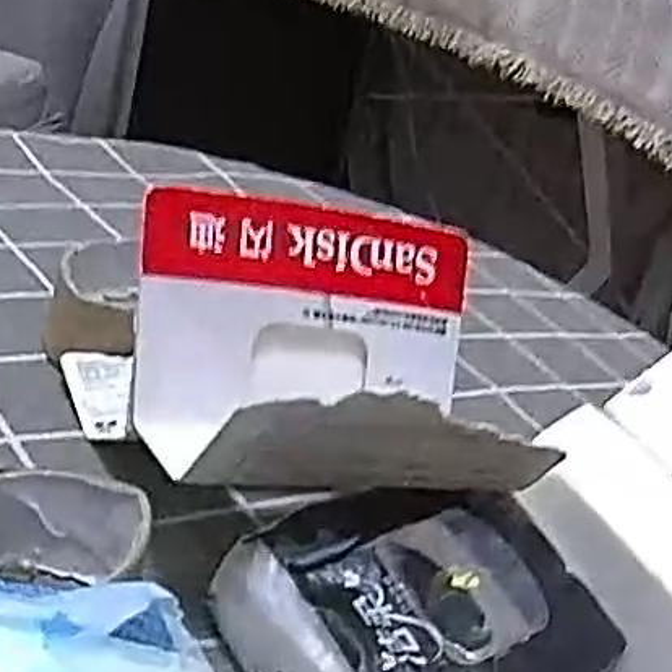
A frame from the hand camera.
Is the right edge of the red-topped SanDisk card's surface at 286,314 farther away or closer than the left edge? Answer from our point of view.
Farther away
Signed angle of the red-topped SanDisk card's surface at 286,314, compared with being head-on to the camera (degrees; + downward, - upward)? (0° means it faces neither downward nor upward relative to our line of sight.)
3
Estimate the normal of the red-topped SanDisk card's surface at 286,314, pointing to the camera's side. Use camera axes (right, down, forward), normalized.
[0.52, 0.07, -0.85]
